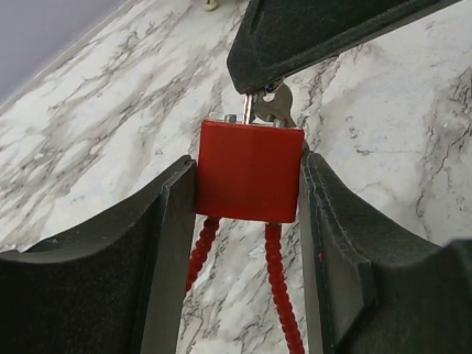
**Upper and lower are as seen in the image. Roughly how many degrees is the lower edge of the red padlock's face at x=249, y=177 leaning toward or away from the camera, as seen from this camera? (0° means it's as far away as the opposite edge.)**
10° away from the camera.

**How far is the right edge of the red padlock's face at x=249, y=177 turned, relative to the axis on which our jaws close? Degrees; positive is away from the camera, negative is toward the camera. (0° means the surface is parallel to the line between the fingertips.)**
0

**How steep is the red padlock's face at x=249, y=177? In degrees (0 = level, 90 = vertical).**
51°.

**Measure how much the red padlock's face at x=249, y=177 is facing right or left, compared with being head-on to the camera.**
2° left.

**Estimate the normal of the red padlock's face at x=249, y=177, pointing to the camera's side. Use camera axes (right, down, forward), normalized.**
x=-0.06, y=0.16, z=-0.98

